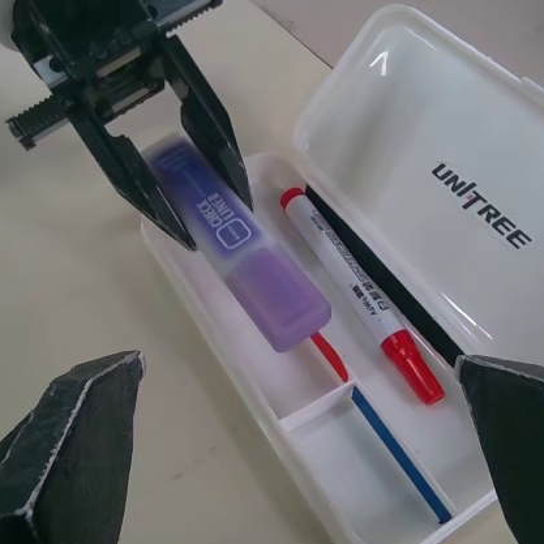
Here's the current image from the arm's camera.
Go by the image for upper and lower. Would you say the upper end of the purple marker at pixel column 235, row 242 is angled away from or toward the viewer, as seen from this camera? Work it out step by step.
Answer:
Ends: upper column 158, row 140; lower column 307, row 338
Axis, lower to upper (right, down, forward): [-0.56, -0.73, 0.40]
Result: Away
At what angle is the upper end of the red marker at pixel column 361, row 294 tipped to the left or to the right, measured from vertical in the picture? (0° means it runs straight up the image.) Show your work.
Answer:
Ends: upper column 288, row 190; lower column 437, row 401
Result: Left by 35 degrees
